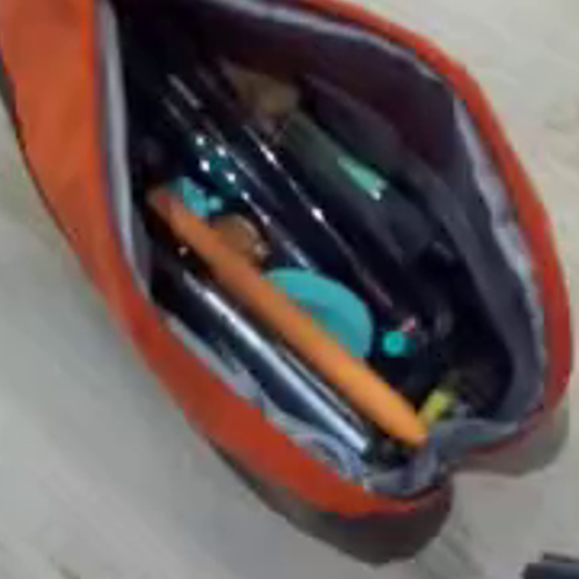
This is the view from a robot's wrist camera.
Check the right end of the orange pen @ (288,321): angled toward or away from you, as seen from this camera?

Toward

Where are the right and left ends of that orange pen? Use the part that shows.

(423,445) and (150,193)

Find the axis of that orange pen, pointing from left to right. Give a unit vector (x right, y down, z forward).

(0.68, 0.61, -0.40)

